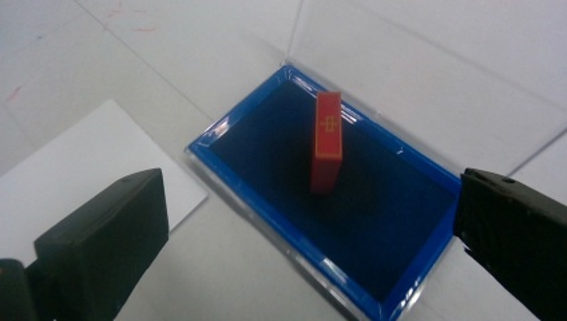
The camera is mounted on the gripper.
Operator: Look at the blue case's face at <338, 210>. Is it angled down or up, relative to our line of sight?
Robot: Up.
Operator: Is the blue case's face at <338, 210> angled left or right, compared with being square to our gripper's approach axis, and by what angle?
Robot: Left by 3°.
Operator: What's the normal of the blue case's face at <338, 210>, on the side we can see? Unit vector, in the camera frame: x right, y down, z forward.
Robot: (-0.03, -0.44, -0.90)
